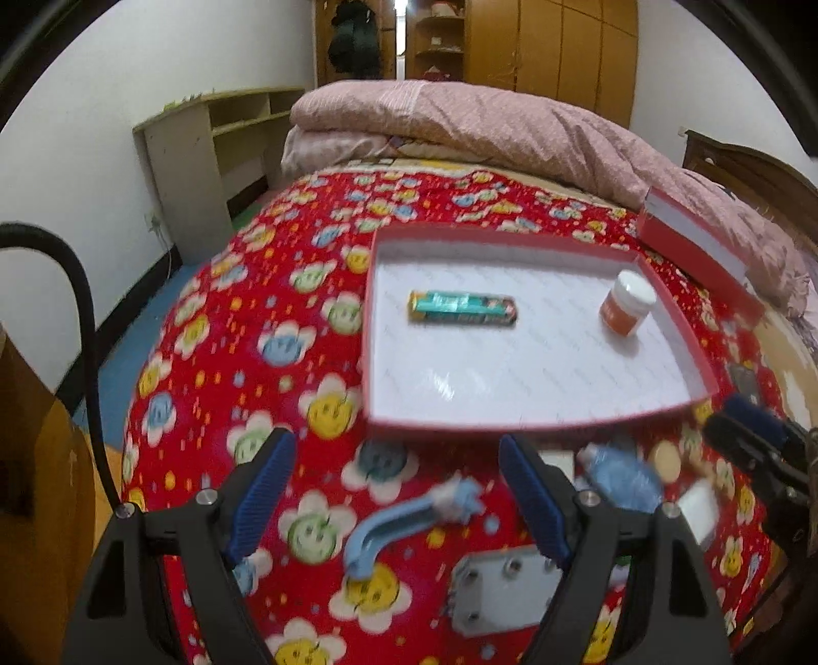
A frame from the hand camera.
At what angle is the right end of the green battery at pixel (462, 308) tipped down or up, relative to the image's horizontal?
down by 3°
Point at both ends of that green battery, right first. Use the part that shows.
(517, 312) and (408, 306)
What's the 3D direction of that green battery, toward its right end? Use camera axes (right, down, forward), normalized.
[1.00, 0.04, 0.05]
